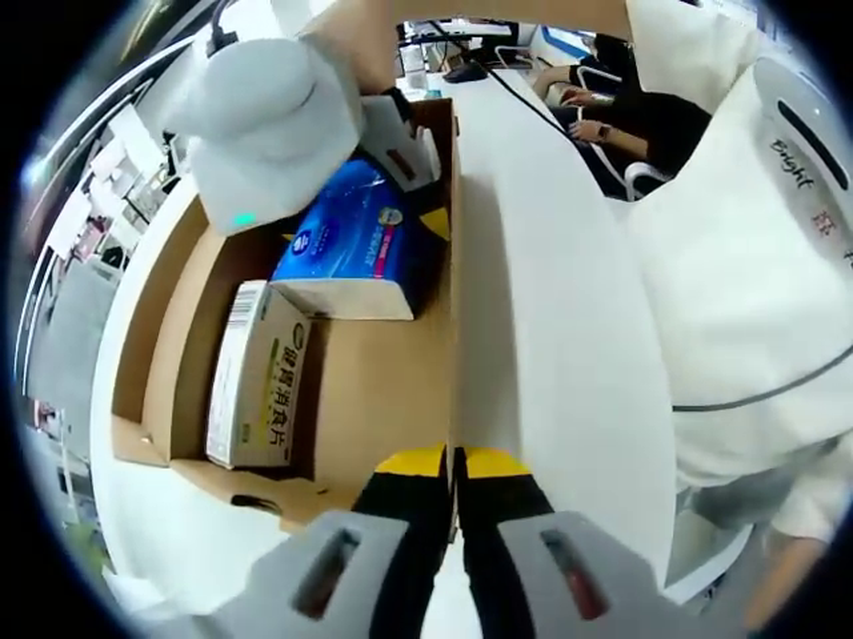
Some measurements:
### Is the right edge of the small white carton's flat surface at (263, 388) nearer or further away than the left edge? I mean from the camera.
further away

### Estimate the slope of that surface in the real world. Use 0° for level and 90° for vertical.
90 degrees

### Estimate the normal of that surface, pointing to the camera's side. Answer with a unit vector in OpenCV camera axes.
[0.98, -0.01, -0.18]

